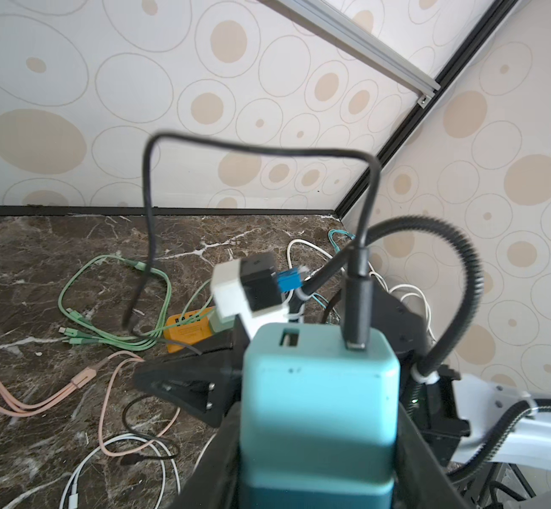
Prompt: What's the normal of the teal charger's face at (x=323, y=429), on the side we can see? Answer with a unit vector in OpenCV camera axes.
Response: x=-0.12, y=0.07, z=-0.99

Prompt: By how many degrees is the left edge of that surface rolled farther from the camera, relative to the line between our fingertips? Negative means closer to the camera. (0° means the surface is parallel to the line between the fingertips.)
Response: 0

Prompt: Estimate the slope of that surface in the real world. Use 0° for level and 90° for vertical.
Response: 55 degrees

